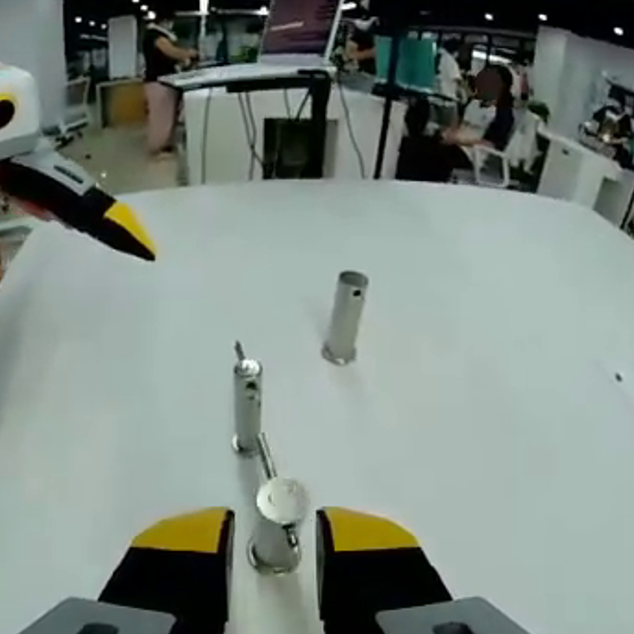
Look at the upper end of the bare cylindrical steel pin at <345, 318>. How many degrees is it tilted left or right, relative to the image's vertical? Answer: right by 11°
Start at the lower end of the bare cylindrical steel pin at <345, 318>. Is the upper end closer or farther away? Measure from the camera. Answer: closer
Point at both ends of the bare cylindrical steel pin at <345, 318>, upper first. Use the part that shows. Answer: <354, 271> and <336, 364>
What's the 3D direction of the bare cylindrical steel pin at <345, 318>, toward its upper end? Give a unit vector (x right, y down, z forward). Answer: (0.12, -0.80, -0.59)
